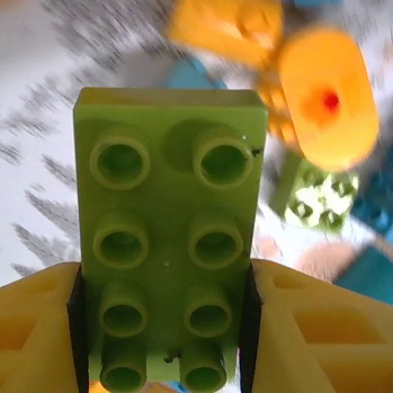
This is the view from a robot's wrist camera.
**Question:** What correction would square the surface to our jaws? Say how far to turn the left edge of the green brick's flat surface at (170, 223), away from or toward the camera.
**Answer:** turn it 1 degree away from the camera

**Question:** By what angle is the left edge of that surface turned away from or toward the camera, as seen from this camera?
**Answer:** 3 degrees toward the camera

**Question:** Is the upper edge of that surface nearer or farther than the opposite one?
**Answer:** nearer

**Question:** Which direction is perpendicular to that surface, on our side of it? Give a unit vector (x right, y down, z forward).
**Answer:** (0.10, 0.45, -0.89)

